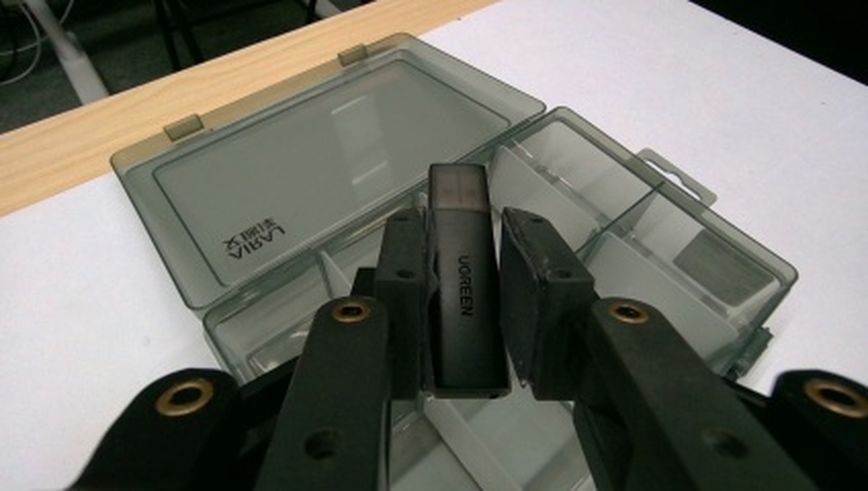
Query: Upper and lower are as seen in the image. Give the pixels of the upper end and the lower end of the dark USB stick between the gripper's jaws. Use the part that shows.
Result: x=461, y=163 and x=469, y=398
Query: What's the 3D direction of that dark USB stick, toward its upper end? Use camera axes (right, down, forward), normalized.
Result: [0.01, -0.83, 0.55]
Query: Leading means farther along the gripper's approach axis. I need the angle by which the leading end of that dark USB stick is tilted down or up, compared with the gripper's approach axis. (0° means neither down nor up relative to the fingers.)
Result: Up by 39 degrees.
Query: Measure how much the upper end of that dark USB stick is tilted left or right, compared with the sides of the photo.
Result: Left by 2 degrees.
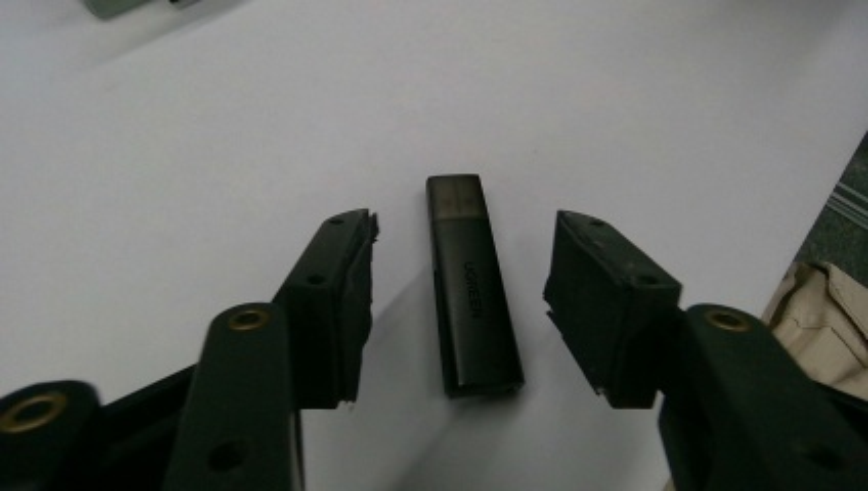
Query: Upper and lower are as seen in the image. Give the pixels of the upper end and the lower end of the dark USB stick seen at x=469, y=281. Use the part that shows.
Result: x=454, y=173 and x=484, y=394
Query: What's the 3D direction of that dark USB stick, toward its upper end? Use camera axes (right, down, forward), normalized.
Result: [-0.08, -0.86, 0.50]
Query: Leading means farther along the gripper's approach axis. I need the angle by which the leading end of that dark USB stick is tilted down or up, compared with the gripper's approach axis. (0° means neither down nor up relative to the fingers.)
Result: Up by 42 degrees.
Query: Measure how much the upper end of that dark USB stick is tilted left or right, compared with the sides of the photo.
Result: Left by 8 degrees.
